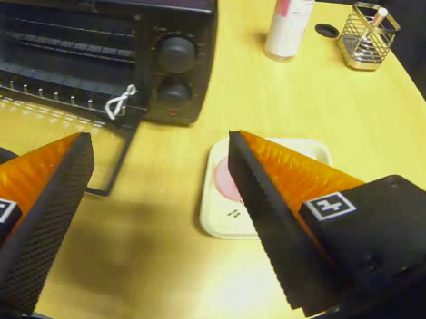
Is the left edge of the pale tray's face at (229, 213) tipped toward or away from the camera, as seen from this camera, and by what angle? Toward by 8°
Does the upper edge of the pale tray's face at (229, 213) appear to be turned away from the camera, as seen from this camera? Yes
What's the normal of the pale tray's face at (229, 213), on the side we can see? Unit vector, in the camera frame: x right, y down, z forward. (0.07, -0.52, -0.85)
